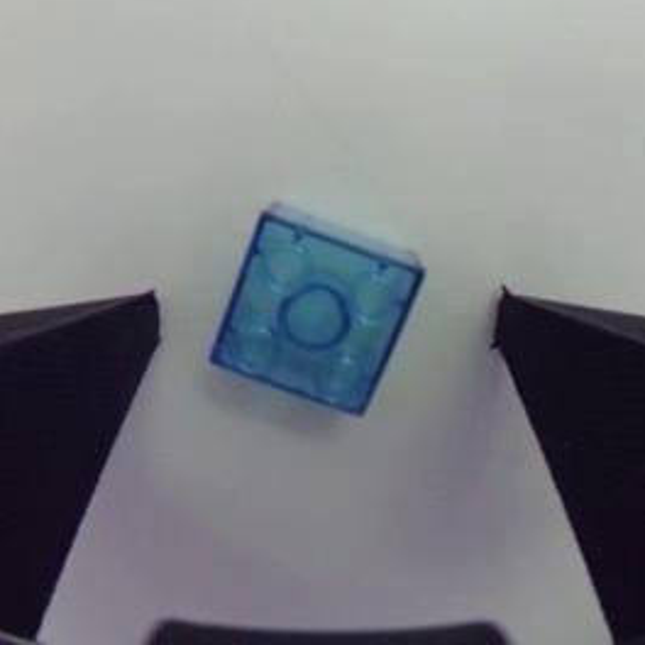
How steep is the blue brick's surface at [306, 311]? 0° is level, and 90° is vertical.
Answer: 2 degrees
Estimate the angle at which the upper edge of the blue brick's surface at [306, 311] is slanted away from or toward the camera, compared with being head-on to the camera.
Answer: 18 degrees toward the camera
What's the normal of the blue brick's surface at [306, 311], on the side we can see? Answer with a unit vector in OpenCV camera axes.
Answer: x=0.00, y=0.32, z=-0.95
